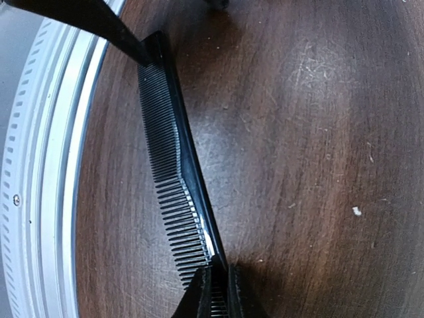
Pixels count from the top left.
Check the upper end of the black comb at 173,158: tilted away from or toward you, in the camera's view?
Away.
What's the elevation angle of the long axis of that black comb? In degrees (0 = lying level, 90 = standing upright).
0 degrees.
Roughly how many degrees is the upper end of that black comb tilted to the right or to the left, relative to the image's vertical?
Left by 12 degrees.
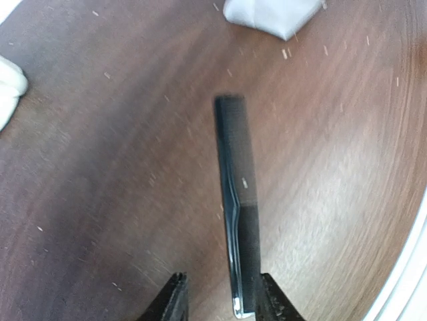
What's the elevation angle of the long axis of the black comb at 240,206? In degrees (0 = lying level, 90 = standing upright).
0 degrees.
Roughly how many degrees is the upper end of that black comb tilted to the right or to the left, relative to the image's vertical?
Left by 5 degrees.
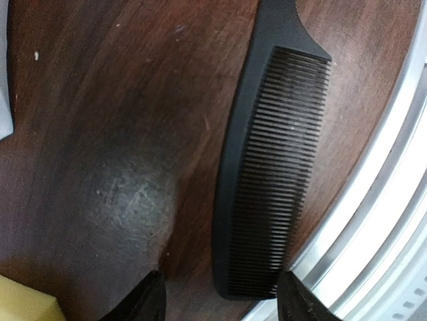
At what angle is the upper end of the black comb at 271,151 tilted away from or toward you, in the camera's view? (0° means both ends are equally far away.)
Toward by 10 degrees.
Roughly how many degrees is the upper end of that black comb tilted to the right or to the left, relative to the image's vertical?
Right by 11 degrees.
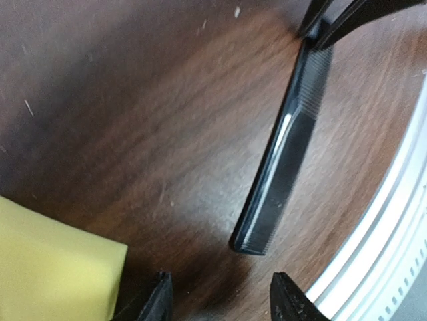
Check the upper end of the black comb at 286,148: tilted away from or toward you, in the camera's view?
Away.
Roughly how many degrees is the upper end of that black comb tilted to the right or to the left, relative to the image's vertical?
Right by 19 degrees.
